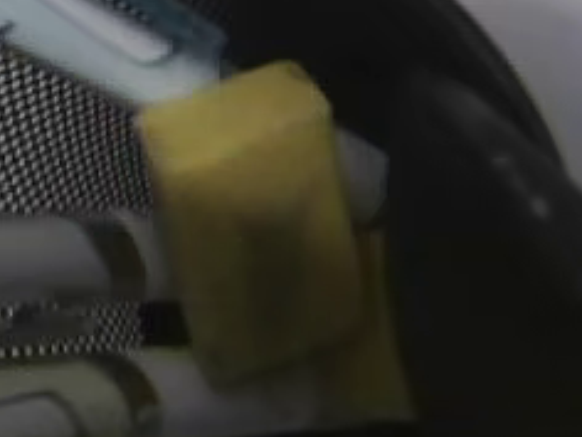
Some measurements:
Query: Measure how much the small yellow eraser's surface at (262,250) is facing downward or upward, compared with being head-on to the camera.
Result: 1° upward
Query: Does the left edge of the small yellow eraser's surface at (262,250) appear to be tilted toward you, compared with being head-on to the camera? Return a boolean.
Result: false
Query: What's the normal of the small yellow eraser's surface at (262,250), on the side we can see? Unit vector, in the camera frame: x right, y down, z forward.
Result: (-0.12, -0.04, -0.99)
